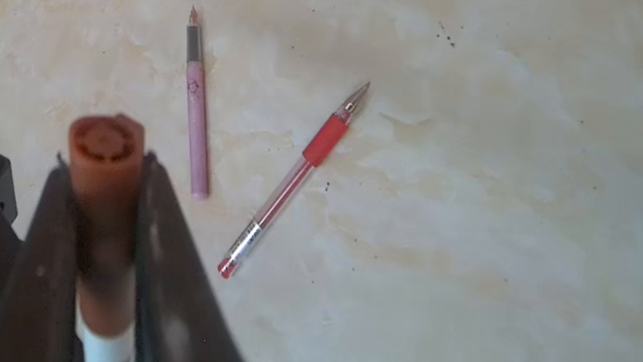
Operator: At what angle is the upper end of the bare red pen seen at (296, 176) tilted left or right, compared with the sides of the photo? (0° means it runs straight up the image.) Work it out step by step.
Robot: Ends: upper (368, 83); lower (220, 274)
Result: 38° right
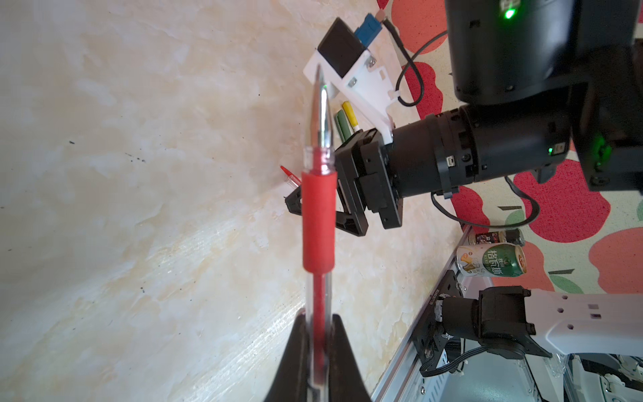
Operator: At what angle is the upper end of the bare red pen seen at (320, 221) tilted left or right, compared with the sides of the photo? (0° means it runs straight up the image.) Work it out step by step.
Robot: Ends: upper (323, 65); lower (315, 400)
Result: 1° right
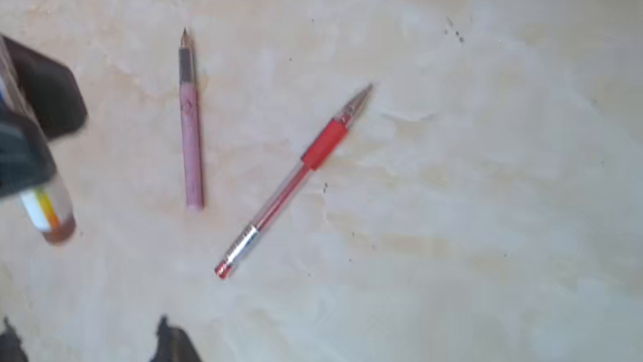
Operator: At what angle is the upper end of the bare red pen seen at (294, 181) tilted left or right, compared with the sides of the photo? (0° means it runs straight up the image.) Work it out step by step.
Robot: Ends: upper (372, 84); lower (217, 276)
Result: 39° right
